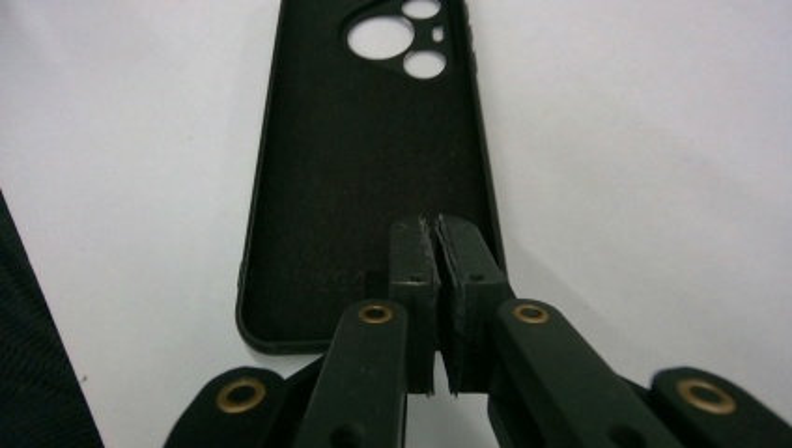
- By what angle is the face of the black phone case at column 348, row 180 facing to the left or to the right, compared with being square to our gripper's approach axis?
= left by 3 degrees
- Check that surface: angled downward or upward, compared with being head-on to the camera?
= up
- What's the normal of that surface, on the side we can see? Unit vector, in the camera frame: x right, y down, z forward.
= (-0.02, -0.44, -0.90)
